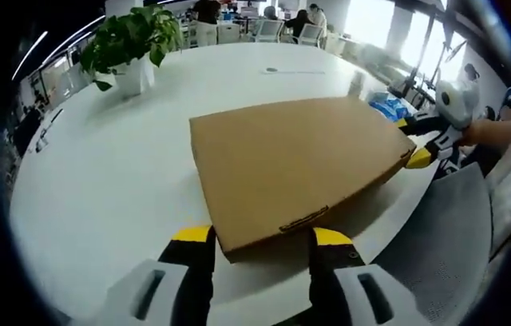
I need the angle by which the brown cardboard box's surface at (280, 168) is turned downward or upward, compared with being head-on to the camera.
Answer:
up by 40°
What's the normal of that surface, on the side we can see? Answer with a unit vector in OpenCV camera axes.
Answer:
(0.03, -0.66, -0.75)
